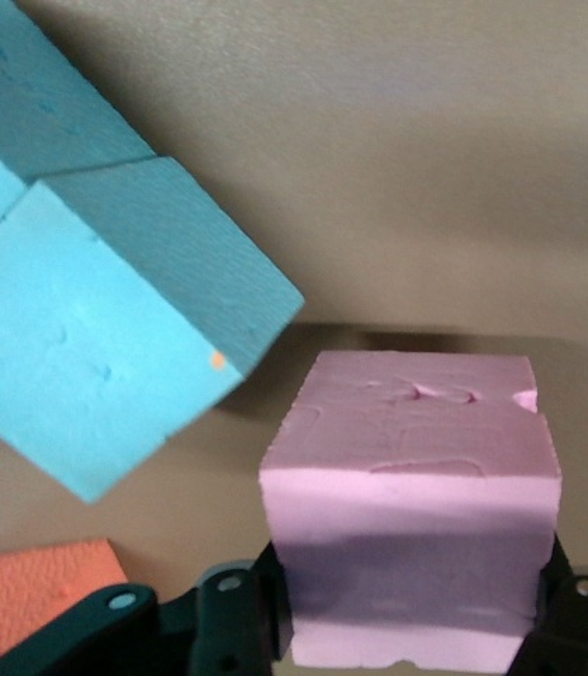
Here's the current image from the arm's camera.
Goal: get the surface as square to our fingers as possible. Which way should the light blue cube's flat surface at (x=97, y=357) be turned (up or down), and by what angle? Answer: Turn it up by 17°.
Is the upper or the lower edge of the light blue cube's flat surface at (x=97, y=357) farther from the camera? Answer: The lower edge.
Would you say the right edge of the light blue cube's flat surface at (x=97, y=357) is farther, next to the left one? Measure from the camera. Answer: No.
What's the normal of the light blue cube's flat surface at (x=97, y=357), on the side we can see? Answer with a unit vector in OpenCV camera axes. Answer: x=-0.24, y=0.37, z=-0.90
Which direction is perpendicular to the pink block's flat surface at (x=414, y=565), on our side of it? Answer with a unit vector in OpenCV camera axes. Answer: x=-0.24, y=0.37, z=-0.90
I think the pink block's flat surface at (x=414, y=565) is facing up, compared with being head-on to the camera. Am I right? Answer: No.
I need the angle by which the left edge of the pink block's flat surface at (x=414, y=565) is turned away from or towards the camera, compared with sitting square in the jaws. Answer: Towards the camera by 1°.
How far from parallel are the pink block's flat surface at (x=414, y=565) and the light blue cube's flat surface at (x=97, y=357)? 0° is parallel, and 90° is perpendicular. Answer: 0°.
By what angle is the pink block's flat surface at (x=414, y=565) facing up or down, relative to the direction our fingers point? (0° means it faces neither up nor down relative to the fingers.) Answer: Down by 17°.
